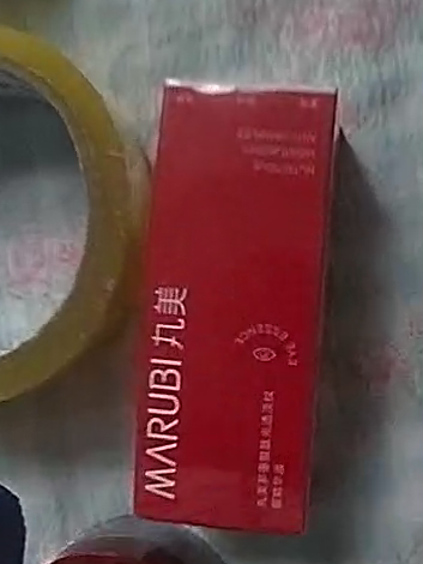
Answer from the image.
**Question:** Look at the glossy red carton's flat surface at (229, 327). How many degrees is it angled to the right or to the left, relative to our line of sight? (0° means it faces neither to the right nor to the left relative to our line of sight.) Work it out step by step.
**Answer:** Normal (right, down, forward): (-0.11, -0.01, -0.99)
Result: 5 deg to the left

